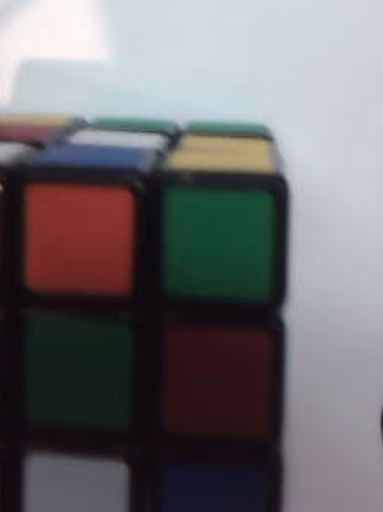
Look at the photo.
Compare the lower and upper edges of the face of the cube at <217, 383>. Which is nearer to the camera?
Upper.
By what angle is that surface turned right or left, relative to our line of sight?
0 degrees.
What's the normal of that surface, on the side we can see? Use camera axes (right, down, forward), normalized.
x=-0.04, y=0.29, z=-0.96
